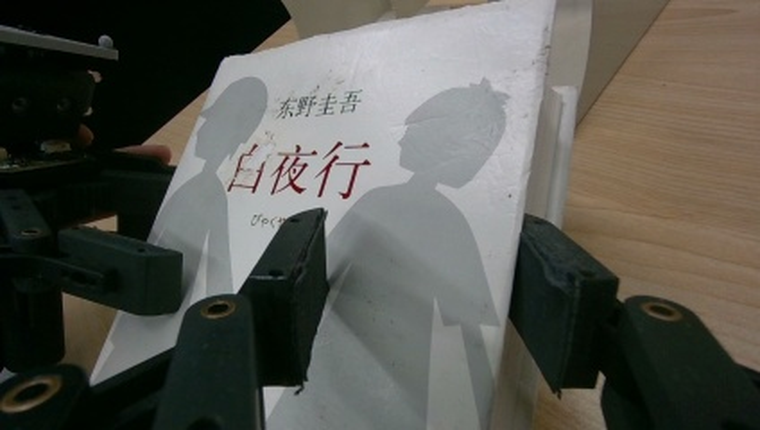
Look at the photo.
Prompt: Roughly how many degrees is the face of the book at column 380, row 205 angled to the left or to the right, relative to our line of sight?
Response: 30° to the left

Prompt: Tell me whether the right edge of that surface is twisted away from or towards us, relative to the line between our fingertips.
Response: Towards us

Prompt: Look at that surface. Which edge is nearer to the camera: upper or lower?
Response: The lower edge

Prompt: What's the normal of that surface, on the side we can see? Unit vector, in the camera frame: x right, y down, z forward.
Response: [-0.47, -0.36, -0.80]

